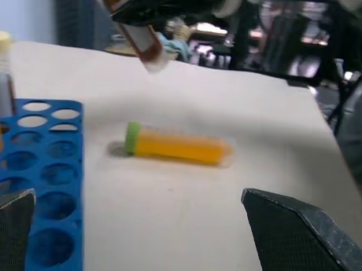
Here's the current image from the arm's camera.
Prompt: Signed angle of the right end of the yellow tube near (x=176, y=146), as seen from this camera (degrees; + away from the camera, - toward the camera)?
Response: 7

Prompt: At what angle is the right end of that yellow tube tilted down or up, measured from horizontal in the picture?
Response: 10 degrees down

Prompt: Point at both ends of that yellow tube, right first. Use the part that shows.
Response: (x=231, y=155) and (x=125, y=138)

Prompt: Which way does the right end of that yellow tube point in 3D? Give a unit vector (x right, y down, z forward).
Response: (0.98, 0.18, 0.13)

